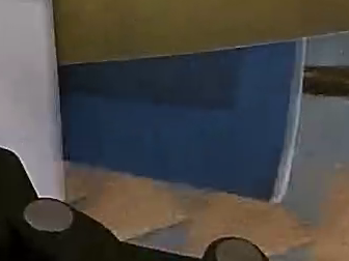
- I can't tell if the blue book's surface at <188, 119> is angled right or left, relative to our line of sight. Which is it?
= Left
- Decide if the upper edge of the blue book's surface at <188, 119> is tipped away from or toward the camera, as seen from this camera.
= Toward the camera
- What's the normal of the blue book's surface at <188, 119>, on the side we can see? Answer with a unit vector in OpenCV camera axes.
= (-0.39, 0.18, -0.90)
